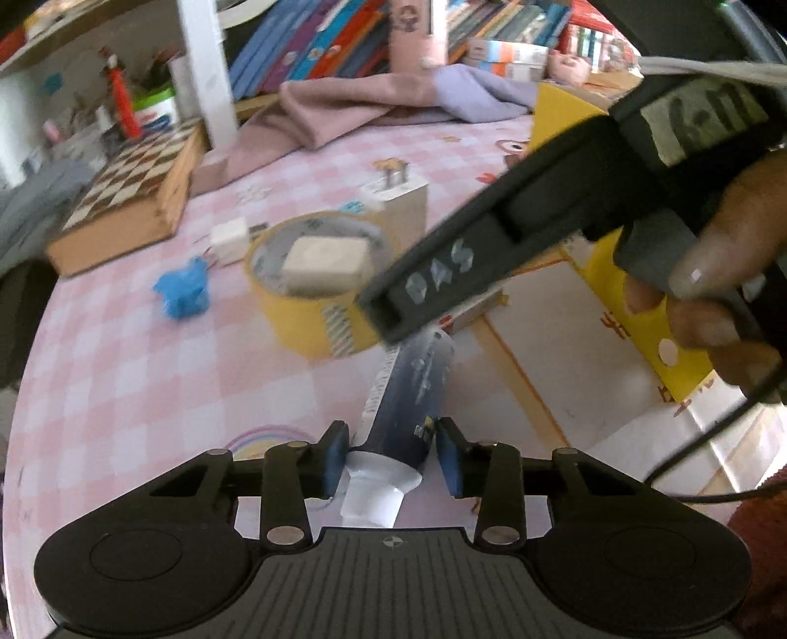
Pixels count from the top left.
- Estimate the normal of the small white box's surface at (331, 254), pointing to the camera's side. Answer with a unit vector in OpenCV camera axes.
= x=0.05, y=-0.57, z=-0.82
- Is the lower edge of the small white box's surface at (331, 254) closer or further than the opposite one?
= Closer.
